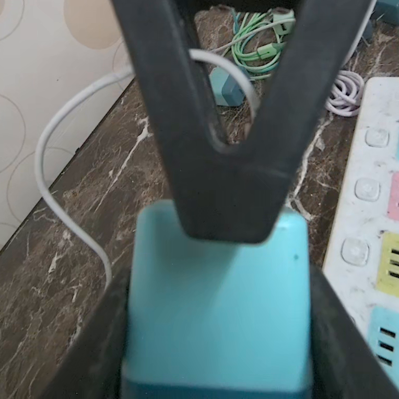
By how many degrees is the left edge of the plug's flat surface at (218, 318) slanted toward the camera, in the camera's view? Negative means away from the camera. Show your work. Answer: Normal (right, down, forward): (-0.08, 0.04, -1.00)
Result: -2
